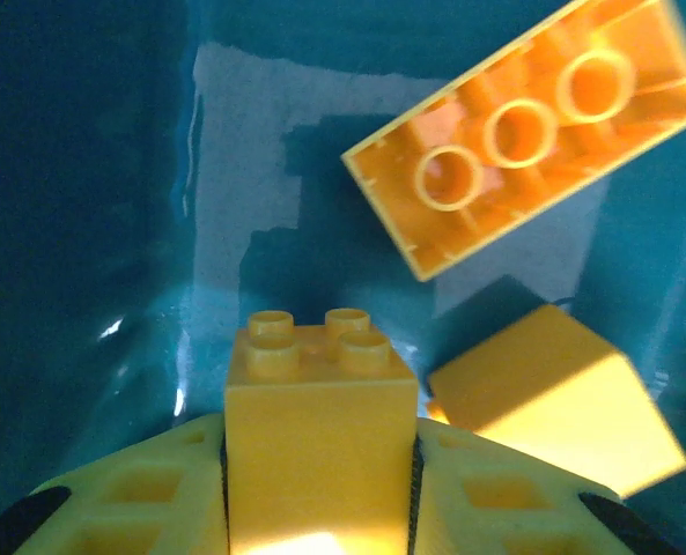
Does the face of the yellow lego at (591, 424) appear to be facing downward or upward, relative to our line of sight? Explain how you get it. Normal (right, down, forward): [0.02, 0.23, -0.97]
Result: down
